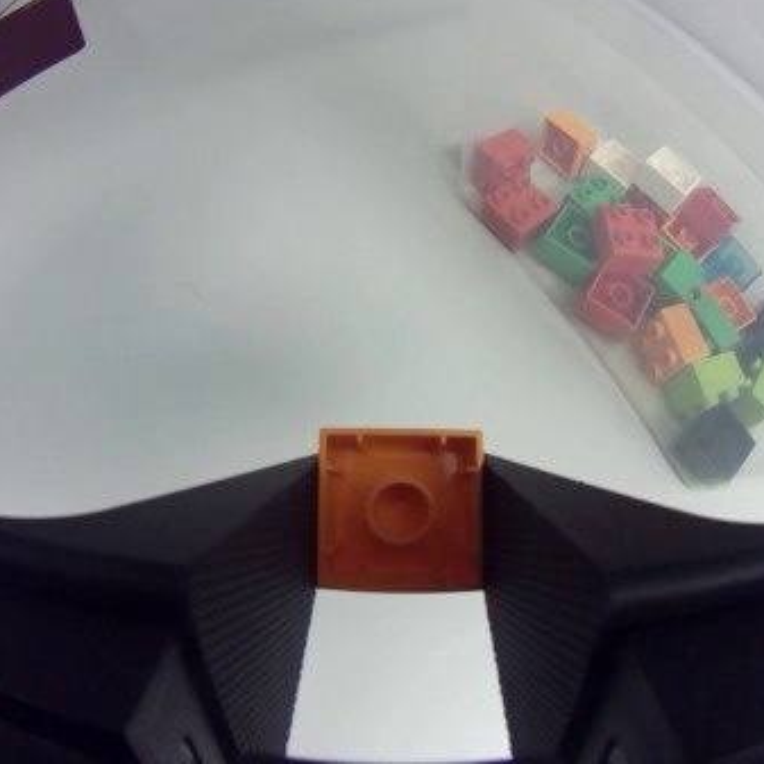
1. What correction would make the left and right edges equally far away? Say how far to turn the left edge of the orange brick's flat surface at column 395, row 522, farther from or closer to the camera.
turn it 5 deg closer to the camera
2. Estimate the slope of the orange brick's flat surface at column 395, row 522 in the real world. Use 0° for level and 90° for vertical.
13 deg
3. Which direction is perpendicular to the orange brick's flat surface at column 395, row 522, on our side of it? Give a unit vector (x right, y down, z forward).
[-0.12, -0.17, -0.98]
